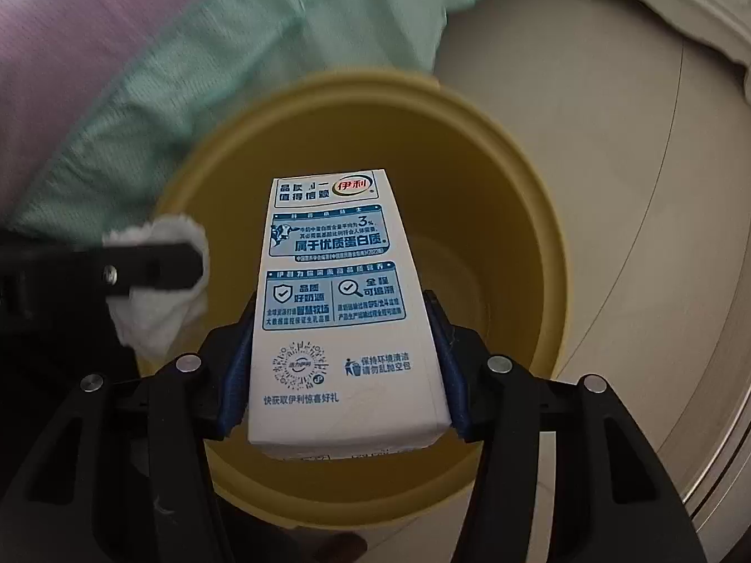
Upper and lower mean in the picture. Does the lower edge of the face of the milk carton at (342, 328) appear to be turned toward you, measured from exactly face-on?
Yes.

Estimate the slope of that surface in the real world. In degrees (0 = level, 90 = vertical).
32°.

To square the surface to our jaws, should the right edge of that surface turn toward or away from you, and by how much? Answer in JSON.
{"turn": "away", "degrees": 4}

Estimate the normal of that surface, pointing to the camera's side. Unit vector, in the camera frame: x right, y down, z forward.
x=0.00, y=-0.62, z=-0.79

